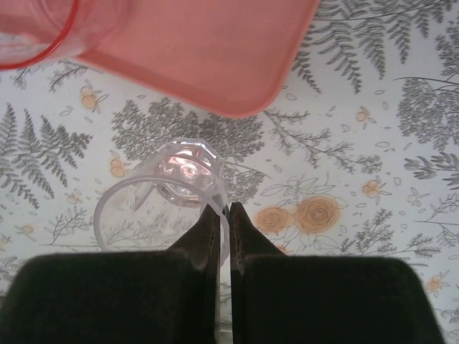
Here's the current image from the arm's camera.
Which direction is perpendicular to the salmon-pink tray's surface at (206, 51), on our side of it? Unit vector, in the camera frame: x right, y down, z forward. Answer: (-0.01, 0.39, -0.92)
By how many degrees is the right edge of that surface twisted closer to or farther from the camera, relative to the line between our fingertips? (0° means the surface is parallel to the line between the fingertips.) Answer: 0°
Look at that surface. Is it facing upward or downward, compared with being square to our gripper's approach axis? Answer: upward
